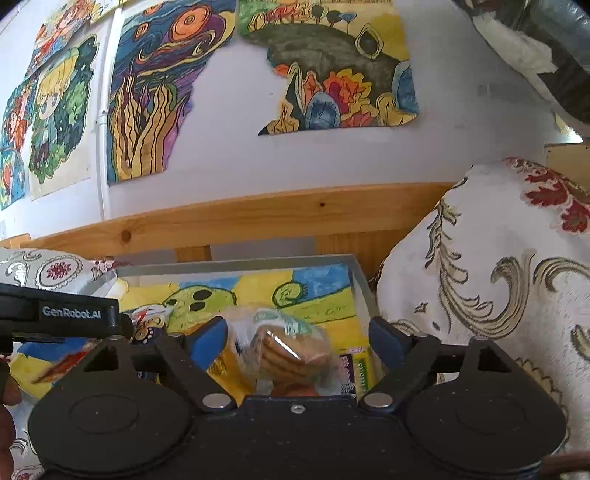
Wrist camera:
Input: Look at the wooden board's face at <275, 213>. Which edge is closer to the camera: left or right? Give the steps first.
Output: Normal (right, down, forward): x=-0.09, y=0.19, z=-0.98
Result: Right
